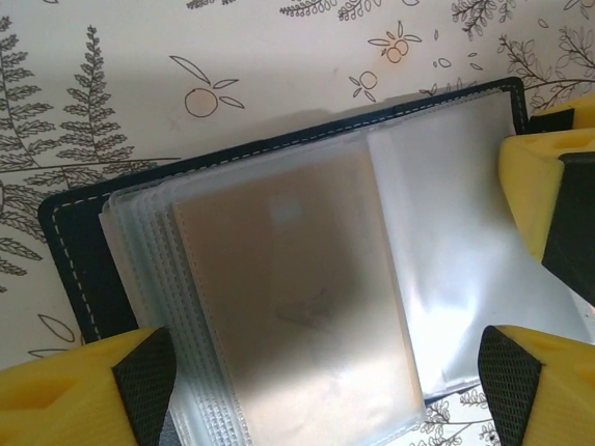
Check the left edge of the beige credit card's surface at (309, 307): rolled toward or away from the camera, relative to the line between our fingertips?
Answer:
Toward.
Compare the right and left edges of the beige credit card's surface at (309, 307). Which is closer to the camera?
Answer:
Left.
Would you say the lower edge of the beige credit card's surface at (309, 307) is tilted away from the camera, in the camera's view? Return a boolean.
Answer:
True
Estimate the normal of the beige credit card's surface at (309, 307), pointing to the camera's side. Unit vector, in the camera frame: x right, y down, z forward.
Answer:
x=0.31, y=0.16, z=-0.94
